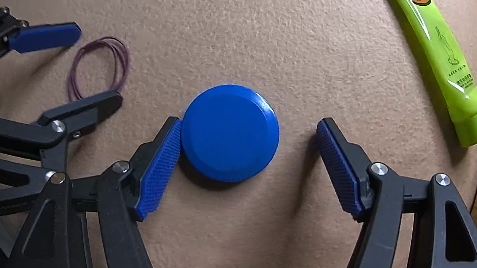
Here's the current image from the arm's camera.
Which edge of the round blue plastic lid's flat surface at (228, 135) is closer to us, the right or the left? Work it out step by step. Normal (right, down, forward): x=-0.12, y=-0.01, z=-0.99
Result: Right
